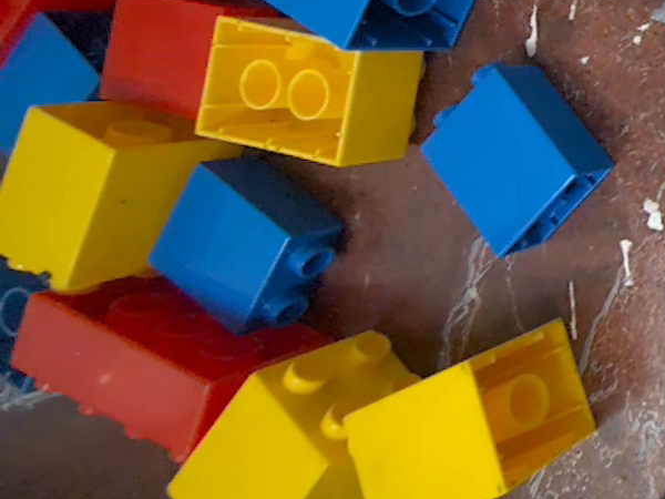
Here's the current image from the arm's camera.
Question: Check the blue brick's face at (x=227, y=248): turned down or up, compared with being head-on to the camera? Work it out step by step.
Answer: Normal (right, down, forward): [-0.76, 0.14, -0.64]
Result: down

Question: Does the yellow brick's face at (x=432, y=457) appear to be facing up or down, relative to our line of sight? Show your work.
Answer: Normal (right, down, forward): [-0.76, 0.15, -0.63]
Result: down

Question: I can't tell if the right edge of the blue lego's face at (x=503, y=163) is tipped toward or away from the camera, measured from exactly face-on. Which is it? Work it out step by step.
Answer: Normal (right, down, forward): [-0.77, 0.15, -0.62]
Result: toward

